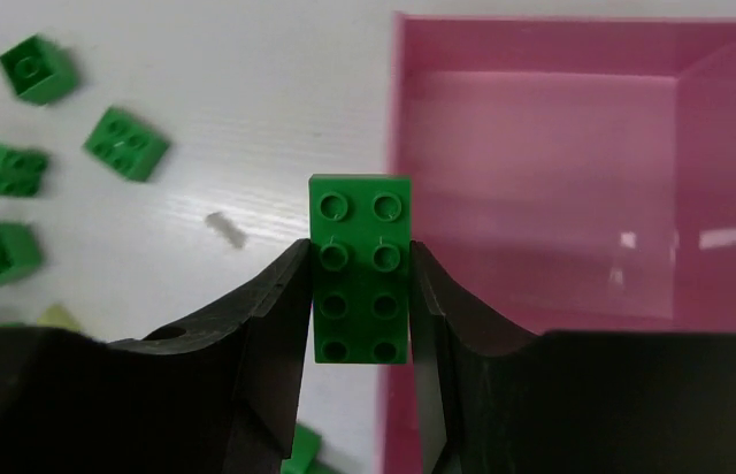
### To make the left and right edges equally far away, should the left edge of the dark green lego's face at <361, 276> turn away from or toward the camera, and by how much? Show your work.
Normal (right, down, forward): [-0.03, 0.19, -0.98]
Result: turn it 2° toward the camera

